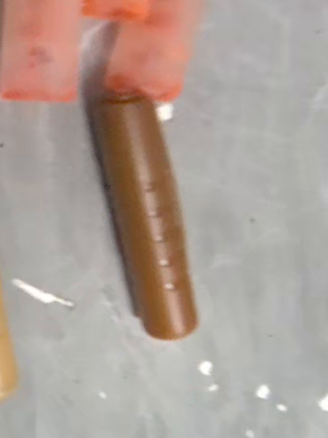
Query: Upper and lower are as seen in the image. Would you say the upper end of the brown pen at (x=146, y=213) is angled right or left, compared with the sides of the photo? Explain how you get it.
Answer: Ends: upper (x=118, y=95); lower (x=174, y=338)
Result: left
